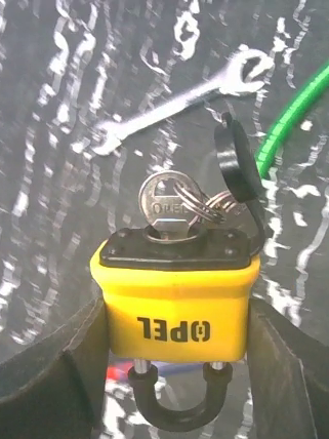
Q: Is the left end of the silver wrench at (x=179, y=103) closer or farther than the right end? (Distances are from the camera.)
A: Farther.
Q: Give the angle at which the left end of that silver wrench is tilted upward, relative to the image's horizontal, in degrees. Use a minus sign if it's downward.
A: -25
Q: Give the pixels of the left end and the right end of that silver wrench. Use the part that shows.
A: (x=90, y=144) and (x=272, y=61)
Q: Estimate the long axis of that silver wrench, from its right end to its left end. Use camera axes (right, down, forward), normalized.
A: x=-0.81, y=0.24, z=0.54
